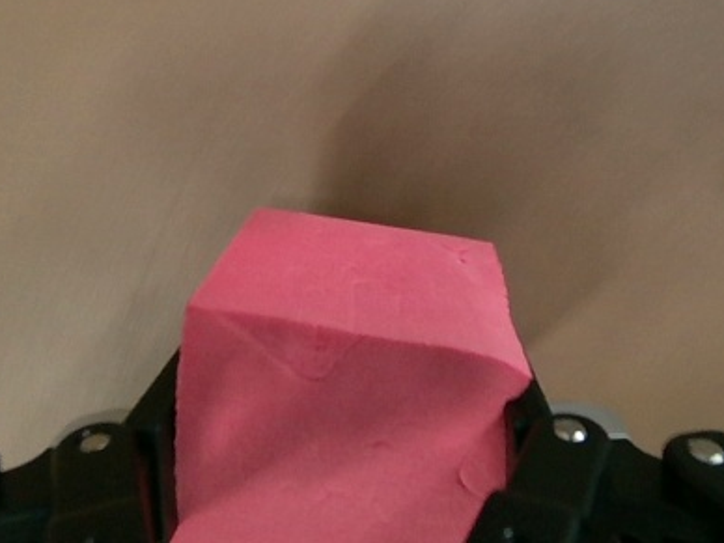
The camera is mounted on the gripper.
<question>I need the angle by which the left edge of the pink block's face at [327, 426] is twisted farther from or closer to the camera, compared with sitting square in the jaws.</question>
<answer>2° closer</answer>
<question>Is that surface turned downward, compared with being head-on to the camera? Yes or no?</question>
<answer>Yes</answer>
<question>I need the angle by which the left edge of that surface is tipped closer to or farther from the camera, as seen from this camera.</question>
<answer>3° farther</answer>
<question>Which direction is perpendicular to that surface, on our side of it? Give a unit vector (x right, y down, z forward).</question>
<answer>(-0.01, 0.31, -0.95)</answer>
